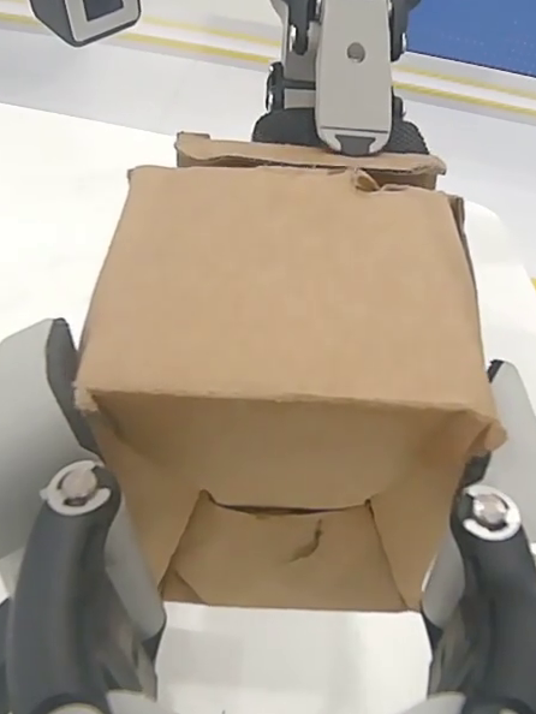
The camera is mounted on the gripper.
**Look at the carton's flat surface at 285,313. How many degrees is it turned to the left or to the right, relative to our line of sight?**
6° right

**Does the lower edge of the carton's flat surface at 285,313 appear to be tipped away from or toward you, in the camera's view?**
Toward

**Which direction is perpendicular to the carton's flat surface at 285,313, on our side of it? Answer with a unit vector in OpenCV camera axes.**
x=0.05, y=-0.63, z=-0.78

